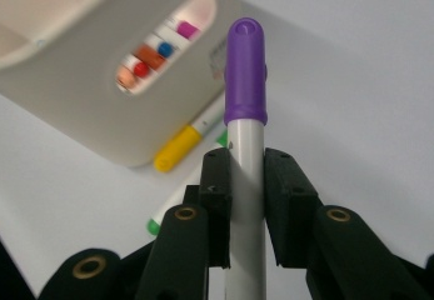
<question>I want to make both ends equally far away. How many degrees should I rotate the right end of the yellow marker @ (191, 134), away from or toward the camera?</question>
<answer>turn it 11° toward the camera</answer>
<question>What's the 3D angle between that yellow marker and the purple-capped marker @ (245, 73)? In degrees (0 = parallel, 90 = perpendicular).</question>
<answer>44°</answer>
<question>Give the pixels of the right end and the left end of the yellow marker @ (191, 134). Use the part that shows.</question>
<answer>(226, 101) and (156, 169)</answer>
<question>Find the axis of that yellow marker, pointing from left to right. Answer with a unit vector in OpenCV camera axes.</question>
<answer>[0.68, -0.70, 0.21]</answer>
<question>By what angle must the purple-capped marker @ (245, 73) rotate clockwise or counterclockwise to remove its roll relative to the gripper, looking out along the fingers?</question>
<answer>turn it 1° clockwise</answer>
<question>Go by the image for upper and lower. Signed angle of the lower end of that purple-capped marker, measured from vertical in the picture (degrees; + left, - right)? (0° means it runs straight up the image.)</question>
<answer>-1</answer>
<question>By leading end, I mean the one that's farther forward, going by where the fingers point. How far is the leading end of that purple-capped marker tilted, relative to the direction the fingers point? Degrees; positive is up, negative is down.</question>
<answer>63</answer>
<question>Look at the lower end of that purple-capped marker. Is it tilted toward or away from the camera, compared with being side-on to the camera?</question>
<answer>toward</answer>
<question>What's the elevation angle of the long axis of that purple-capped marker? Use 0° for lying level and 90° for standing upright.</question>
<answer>13°</answer>
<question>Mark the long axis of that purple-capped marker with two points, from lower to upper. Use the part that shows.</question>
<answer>(246, 123) and (244, 18)</answer>
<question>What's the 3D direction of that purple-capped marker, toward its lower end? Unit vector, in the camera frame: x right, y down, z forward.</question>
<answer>[0.00, 0.99, -0.17]</answer>
